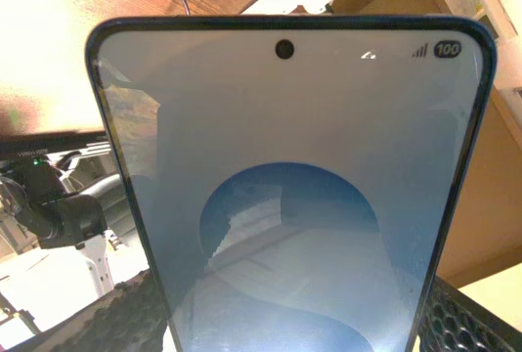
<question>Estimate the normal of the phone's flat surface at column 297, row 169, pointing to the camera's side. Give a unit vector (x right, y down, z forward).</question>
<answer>(-0.14, 0.45, -0.88)</answer>
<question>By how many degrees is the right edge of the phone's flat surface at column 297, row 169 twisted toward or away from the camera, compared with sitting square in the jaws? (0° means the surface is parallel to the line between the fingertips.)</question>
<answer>2 degrees toward the camera</answer>
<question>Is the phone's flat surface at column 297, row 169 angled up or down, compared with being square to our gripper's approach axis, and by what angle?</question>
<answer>1 degree down</answer>
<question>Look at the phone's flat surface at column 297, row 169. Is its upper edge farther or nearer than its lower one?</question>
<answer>Nearer</answer>
